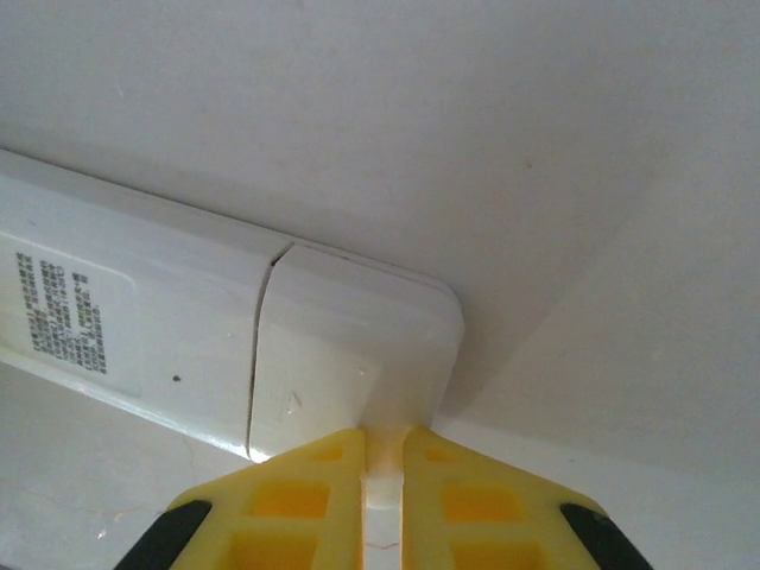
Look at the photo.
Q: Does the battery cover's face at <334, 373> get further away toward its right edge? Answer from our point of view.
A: No.
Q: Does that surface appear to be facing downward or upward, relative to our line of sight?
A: Down.
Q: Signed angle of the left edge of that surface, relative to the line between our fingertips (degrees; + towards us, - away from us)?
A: -11
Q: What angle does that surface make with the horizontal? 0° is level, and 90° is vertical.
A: 6°.
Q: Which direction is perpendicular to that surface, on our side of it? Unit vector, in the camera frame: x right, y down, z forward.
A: [-0.19, 0.43, -0.88]
